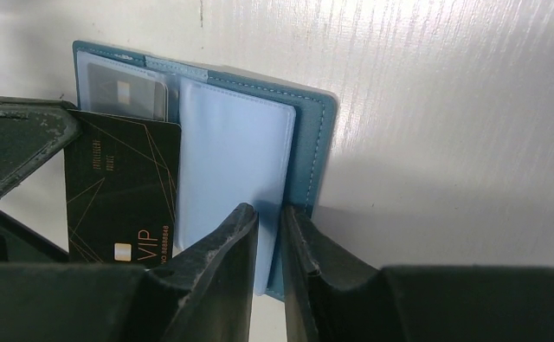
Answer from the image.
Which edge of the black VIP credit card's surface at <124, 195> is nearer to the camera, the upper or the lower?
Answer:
upper
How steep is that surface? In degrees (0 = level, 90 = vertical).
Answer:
38 degrees
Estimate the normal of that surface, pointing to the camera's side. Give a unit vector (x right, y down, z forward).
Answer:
[0.17, 0.31, -0.94]
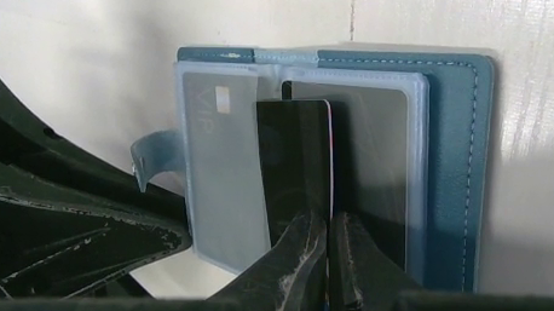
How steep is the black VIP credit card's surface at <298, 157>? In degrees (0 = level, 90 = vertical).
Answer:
3 degrees
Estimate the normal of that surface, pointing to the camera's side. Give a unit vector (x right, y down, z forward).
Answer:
[-0.74, 0.17, -0.65]
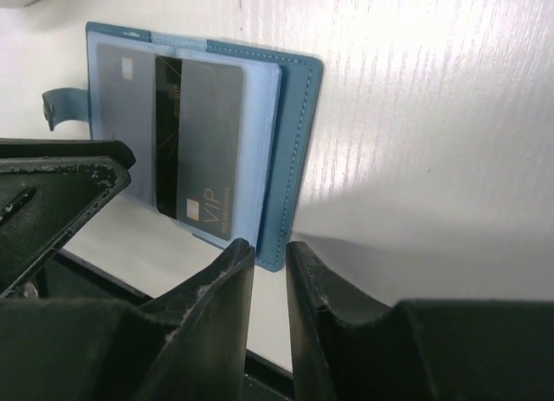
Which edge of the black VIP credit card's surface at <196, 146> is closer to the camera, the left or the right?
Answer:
right
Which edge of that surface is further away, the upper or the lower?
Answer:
lower
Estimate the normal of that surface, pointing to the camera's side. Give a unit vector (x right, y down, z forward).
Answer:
[-0.50, 0.26, -0.83]
